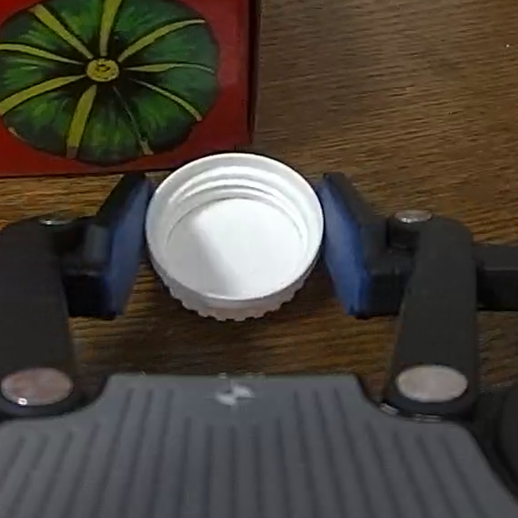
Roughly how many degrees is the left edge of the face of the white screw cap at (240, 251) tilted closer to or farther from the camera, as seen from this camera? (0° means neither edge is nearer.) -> farther from the camera by 4 degrees
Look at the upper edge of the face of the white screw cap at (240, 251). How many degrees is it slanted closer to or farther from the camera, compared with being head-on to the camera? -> farther from the camera by 30 degrees
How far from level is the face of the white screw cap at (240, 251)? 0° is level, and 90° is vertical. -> 5 degrees
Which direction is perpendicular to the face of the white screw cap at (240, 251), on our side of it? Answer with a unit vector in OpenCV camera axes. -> (-0.04, -0.49, -0.87)
